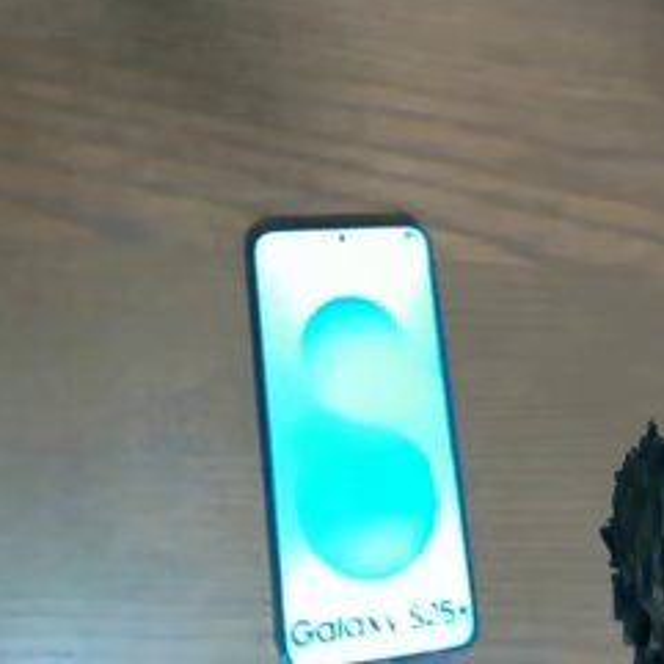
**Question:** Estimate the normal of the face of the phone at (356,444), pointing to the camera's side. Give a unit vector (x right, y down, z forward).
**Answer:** [0.33, -0.08, -0.94]

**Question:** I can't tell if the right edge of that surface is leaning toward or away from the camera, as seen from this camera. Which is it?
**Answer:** away from the camera

